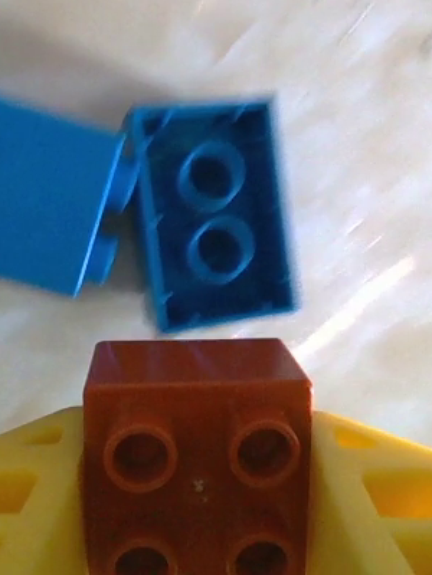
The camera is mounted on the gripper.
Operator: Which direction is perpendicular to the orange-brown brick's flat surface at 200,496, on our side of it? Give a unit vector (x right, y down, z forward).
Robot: x=0.10, y=0.14, z=-0.99
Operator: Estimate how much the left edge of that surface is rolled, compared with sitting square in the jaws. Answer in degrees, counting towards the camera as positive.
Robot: 4
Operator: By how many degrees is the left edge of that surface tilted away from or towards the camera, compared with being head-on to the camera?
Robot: 5 degrees towards
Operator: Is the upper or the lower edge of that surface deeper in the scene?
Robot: lower
